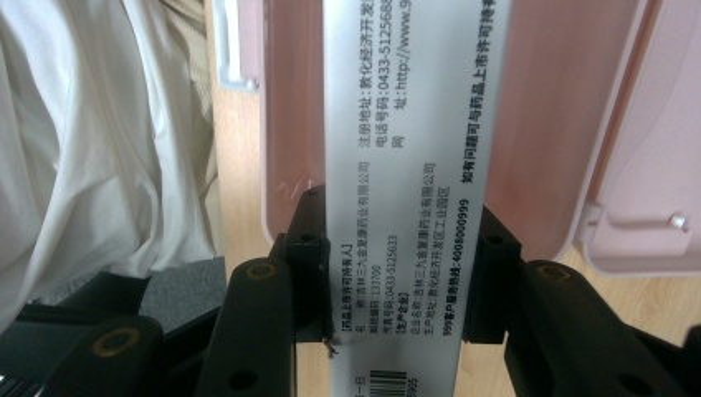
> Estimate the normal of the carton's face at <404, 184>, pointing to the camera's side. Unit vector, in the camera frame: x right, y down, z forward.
x=-0.04, y=0.37, z=-0.93
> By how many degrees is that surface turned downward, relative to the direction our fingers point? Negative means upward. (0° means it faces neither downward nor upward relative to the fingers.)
4
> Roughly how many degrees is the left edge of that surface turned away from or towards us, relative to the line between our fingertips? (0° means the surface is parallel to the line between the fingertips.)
3 deg away from us
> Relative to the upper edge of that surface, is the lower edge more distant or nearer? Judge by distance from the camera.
more distant
